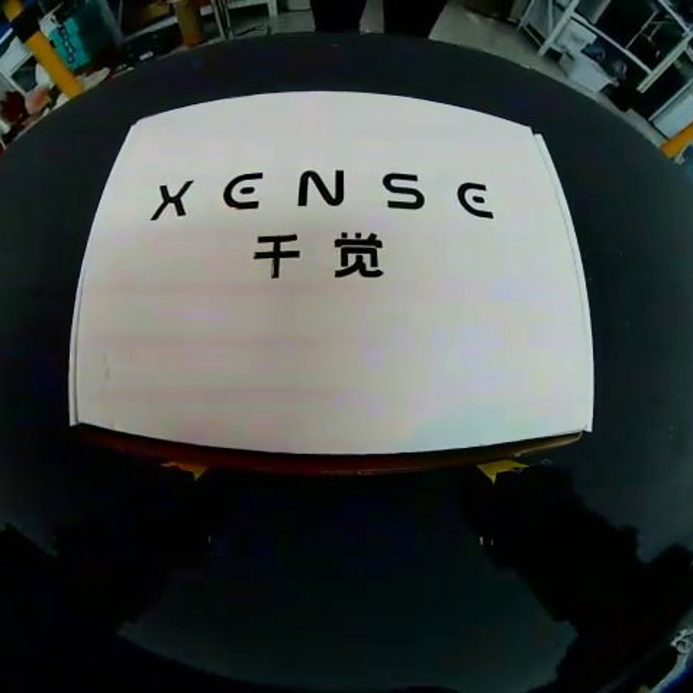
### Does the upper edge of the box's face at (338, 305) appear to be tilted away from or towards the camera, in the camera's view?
Away

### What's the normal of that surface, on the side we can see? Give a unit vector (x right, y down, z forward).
[0.04, -0.10, -0.99]

